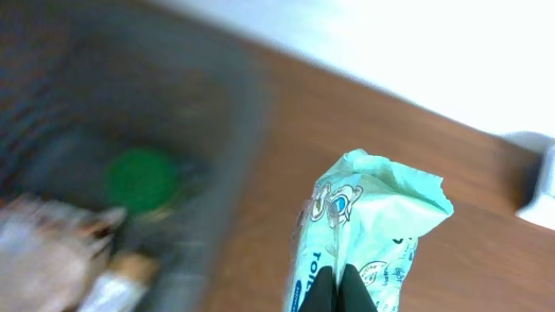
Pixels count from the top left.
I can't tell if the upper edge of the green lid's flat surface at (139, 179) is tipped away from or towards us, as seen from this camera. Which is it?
Away from us
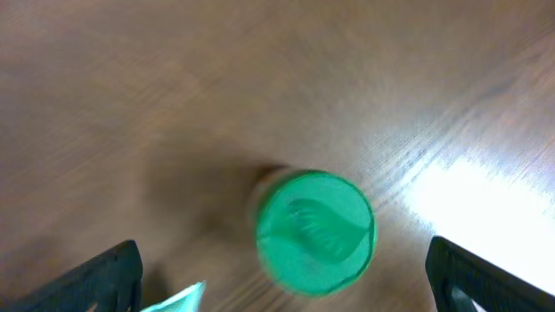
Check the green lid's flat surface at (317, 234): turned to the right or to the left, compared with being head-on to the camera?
To the right
